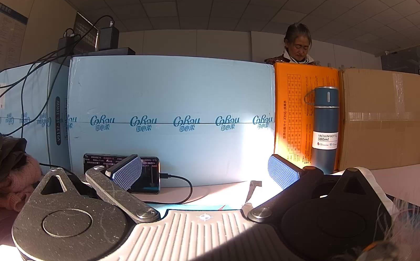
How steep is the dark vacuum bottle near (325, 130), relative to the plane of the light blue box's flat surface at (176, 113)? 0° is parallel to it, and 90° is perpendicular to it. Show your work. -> Ends: upper (325, 86); lower (321, 173)
Axis, lower to upper (right, down, forward): [0.00, -0.99, -0.13]
Other normal: [0.26, 0.08, -0.96]
Result: 3 degrees
